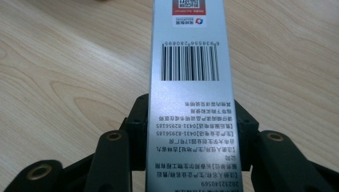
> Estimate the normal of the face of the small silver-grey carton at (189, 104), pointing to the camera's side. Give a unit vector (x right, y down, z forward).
[-0.02, -0.25, -0.97]
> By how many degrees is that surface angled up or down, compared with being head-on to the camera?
Up by 12 deg.
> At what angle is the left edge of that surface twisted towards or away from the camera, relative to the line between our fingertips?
Away by 2 deg.
